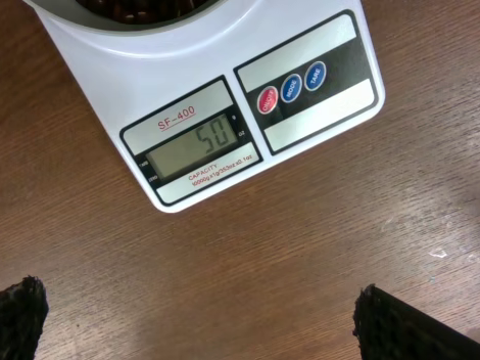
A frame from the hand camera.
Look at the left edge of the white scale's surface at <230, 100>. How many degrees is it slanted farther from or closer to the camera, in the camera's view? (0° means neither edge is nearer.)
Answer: closer to the camera by 6°
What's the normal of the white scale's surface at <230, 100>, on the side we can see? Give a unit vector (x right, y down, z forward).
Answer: (0.12, 0.35, -0.93)
